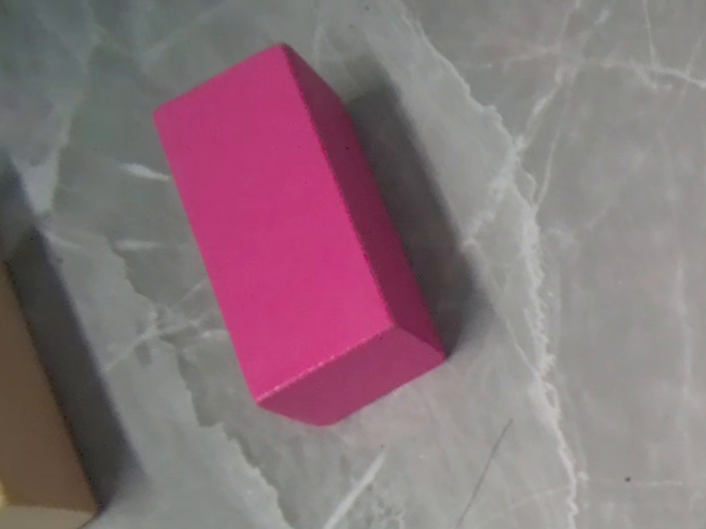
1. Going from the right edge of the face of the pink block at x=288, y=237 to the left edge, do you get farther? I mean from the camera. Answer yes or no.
Yes.
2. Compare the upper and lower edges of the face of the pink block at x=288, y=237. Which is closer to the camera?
The lower edge.
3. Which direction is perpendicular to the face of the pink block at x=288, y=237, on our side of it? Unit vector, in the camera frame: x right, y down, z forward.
[-0.55, -0.43, -0.72]
